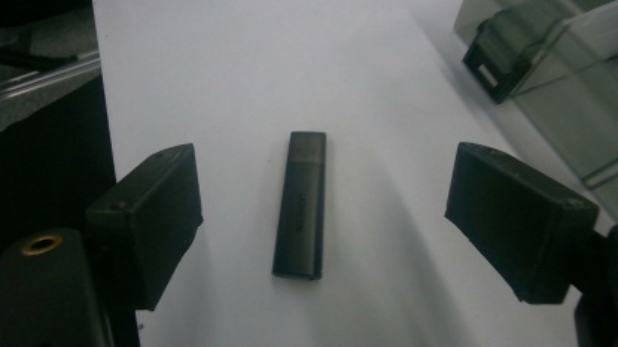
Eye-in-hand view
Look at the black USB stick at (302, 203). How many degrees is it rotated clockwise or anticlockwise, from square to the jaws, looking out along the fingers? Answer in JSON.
{"direction": "clockwise", "degrees": 8}

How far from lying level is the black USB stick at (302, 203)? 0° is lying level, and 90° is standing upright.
1 degree

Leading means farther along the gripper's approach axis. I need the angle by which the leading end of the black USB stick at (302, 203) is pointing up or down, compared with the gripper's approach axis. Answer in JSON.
{"direction": "up", "degrees": 48}

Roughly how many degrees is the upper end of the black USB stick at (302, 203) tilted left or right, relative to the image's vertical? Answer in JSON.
{"direction": "right", "degrees": 6}

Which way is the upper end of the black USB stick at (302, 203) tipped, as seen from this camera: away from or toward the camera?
away

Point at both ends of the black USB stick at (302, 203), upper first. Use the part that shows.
(310, 131) and (295, 278)

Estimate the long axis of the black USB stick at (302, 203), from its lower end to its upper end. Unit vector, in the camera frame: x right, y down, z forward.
x=0.09, y=-0.91, z=0.41

